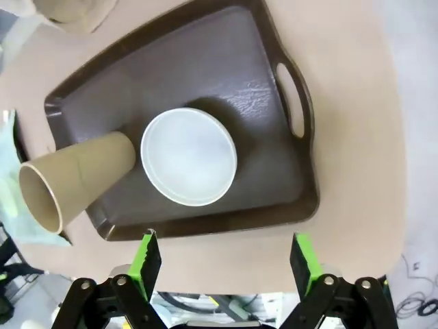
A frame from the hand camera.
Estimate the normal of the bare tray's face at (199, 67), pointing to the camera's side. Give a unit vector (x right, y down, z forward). [-0.29, 0.36, -0.89]
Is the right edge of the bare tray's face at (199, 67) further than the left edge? no
